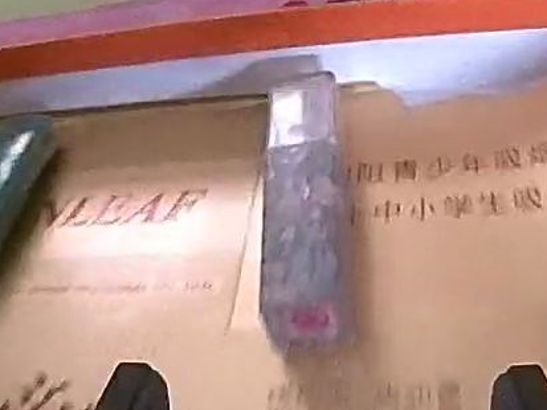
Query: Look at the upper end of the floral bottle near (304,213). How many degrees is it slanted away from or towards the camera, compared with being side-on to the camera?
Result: Away by 39 degrees.
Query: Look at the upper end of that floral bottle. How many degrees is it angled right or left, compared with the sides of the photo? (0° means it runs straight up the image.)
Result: Left by 1 degree.
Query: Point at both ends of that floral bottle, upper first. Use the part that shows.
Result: (302,73) and (306,353)
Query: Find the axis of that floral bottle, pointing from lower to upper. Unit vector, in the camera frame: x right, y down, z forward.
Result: (0.01, -0.78, 0.63)
